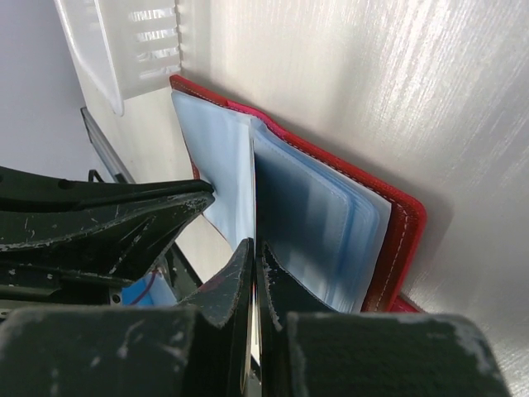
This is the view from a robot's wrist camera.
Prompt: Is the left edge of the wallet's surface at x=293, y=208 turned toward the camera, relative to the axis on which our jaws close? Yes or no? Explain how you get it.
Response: Normal (right, down, forward): (-0.80, 0.36, -0.47)
Line between the fingertips: (1.00, 0.01, 0.01)
Result: no

